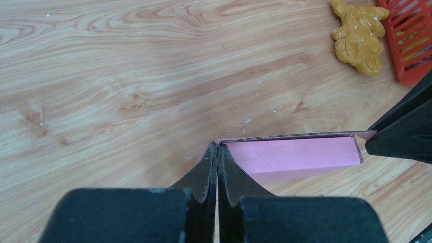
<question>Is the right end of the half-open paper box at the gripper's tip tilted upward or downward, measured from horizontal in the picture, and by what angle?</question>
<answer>3° up</answer>
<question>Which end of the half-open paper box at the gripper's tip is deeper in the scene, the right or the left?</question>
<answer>Right</answer>
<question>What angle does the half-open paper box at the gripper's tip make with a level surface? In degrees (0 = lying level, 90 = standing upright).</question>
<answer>0°</answer>
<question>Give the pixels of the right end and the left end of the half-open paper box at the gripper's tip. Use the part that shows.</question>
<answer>(379, 151) and (219, 159)</answer>
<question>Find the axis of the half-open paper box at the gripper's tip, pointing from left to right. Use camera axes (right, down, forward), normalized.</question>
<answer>[0.97, 0.00, 0.24]</answer>
